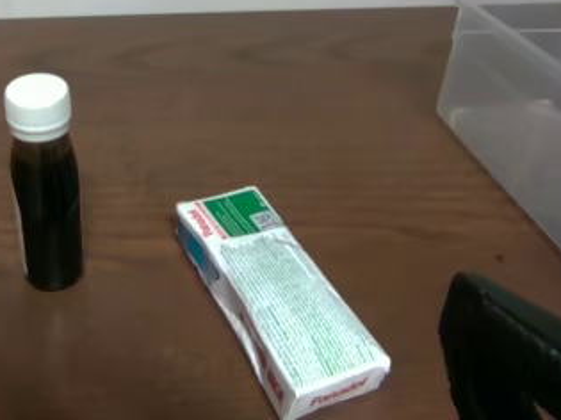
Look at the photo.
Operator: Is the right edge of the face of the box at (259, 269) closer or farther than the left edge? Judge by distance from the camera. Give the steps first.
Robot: Normal (right, down, forward): x=0.16, y=-0.74, z=-0.65
Result: Farther
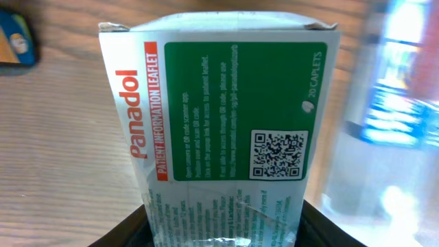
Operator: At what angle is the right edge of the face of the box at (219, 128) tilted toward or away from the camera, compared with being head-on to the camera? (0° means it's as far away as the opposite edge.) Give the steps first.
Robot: Normal (right, down, forward): x=-0.06, y=0.37, z=-0.93
Result: 4° toward the camera
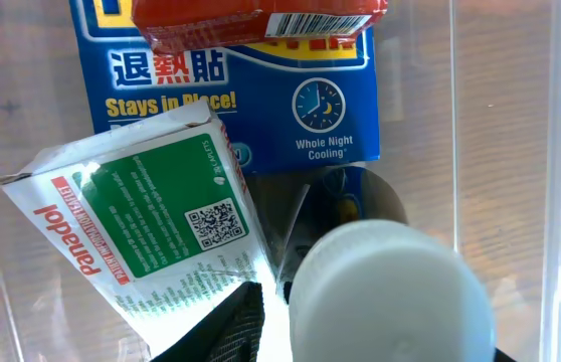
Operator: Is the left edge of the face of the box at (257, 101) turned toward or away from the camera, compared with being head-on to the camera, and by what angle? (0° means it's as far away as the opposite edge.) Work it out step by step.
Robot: Normal (right, down, forward): x=0.12, y=0.15, z=-0.98
Result: 3° toward the camera
